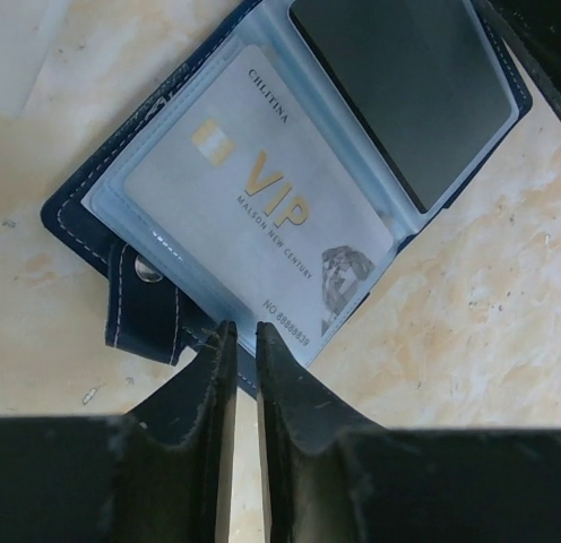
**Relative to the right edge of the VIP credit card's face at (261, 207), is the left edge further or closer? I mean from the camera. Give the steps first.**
Normal (right, down, forward): x=0.49, y=0.18, z=-0.85
Result: Closer.

